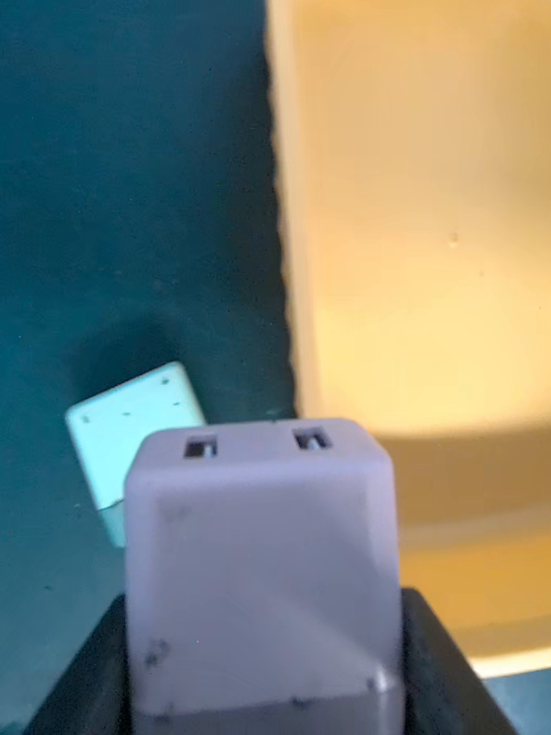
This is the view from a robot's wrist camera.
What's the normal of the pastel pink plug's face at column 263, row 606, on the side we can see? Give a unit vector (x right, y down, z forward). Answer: x=0.11, y=0.09, z=-0.99
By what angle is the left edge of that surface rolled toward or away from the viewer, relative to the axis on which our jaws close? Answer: 6 deg toward the viewer
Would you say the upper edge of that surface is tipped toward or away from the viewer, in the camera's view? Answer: Toward the viewer
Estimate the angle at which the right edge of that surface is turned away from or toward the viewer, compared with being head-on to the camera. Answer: 6 deg away from the viewer
